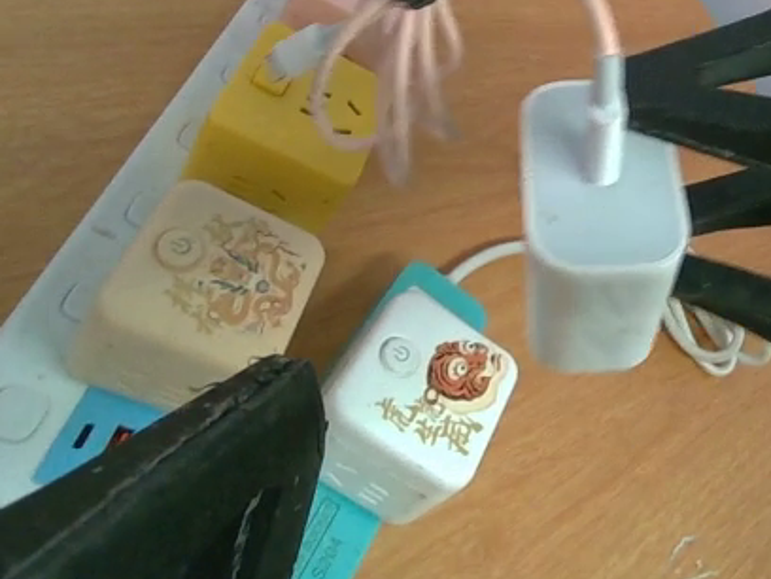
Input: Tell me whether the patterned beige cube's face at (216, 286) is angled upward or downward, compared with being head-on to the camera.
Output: up
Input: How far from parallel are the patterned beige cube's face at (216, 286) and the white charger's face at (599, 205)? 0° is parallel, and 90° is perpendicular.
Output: 38°
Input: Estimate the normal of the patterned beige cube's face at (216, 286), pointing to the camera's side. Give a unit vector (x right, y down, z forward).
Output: x=0.40, y=-0.37, z=-0.84
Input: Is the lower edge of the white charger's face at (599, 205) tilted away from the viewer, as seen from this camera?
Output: no
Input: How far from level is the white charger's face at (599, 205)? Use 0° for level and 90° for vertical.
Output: 37°
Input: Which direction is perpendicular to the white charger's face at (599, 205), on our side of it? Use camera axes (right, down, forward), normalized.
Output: x=-0.25, y=-0.38, z=-0.89
